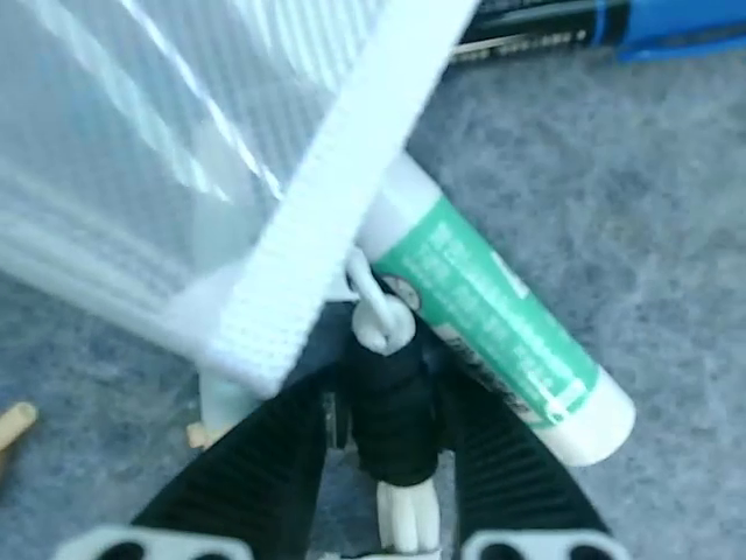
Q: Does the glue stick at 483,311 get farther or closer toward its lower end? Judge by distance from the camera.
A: Farther.
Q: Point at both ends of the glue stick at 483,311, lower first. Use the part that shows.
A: 613,452 and 369,186
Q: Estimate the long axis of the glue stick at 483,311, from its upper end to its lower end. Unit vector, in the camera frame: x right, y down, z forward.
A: [0.68, 0.71, 0.17]
